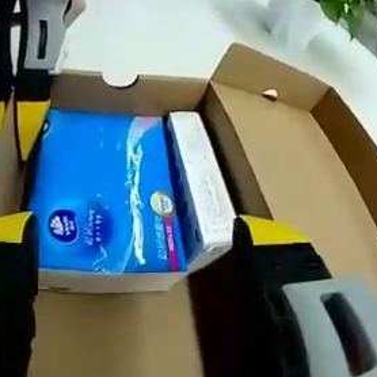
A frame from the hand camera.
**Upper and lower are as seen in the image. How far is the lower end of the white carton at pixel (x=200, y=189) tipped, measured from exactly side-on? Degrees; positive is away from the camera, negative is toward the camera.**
-31

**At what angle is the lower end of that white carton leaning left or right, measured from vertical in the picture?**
10° right

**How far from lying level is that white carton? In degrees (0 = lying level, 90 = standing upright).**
3°

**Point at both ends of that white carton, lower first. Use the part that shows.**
(x=212, y=268) and (x=185, y=110)

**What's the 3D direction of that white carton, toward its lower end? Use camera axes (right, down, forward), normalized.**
x=0.14, y=0.86, z=-0.49

